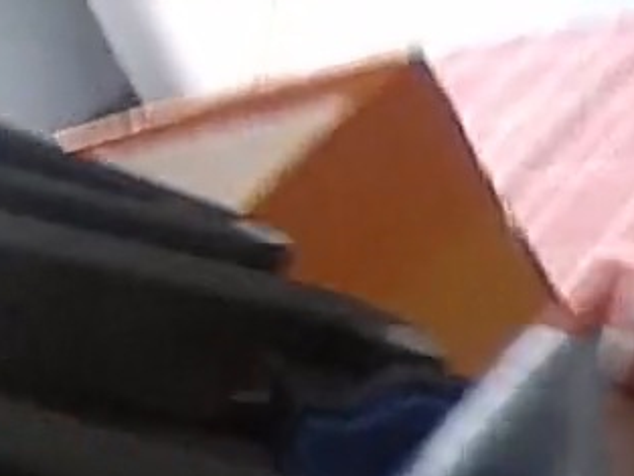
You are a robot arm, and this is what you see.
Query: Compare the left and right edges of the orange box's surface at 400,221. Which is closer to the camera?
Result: Left
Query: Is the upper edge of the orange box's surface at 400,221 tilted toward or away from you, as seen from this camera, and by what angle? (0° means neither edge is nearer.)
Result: 4° away
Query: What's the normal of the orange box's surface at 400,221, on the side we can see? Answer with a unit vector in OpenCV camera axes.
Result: x=0.57, y=-0.06, z=-0.82
